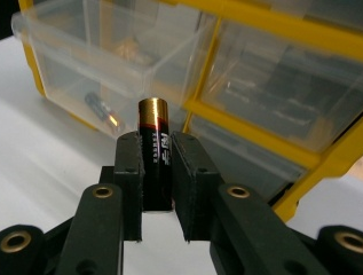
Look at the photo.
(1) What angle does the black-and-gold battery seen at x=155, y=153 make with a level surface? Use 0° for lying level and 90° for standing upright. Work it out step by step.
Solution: Ends: upper x=151, y=98; lower x=160, y=210
Axis, lower to upper (right, down, forward): x=-0.11, y=-0.92, z=0.38
Up: x=0.19, y=-0.68, z=-0.71
Result: 20°.
